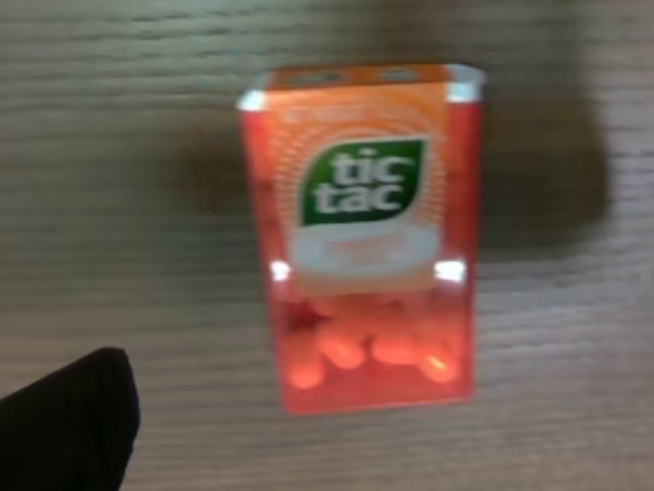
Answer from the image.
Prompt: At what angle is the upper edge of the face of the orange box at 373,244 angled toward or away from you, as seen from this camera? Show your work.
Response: Normal (right, down, forward): (-0.03, 0.52, -0.85)
Result: toward by 31°

